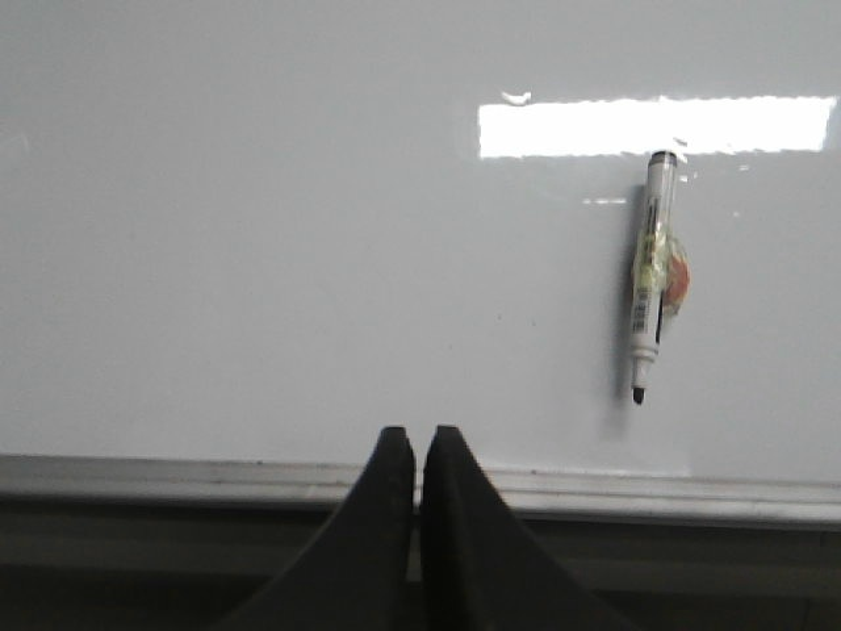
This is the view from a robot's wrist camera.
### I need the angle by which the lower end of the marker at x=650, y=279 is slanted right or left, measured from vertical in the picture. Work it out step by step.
Ends: lower x=637, y=404; upper x=663, y=151
Result: left by 6 degrees

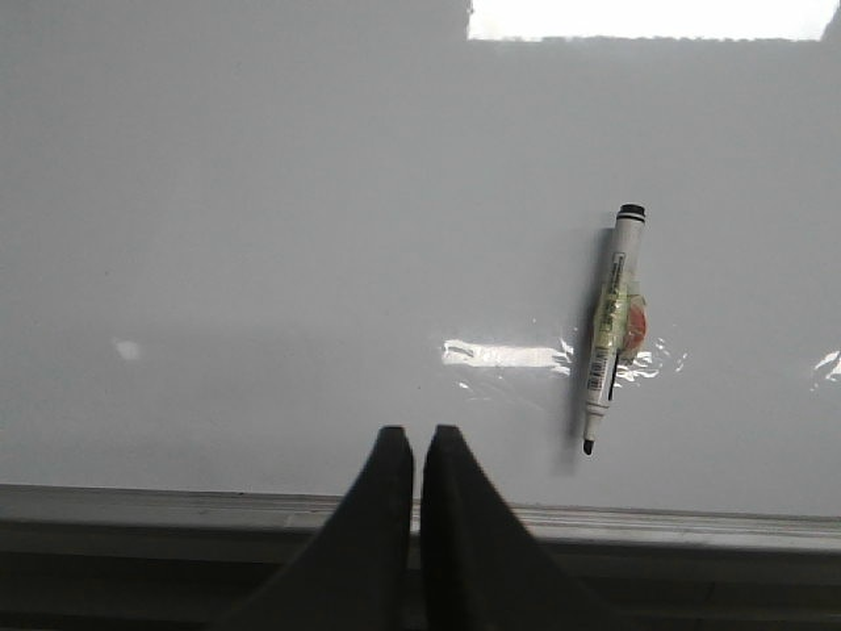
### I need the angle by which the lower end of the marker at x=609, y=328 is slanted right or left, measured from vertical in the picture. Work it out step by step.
Ends: lower x=589, y=454; upper x=630, y=204
Result: left by 9 degrees

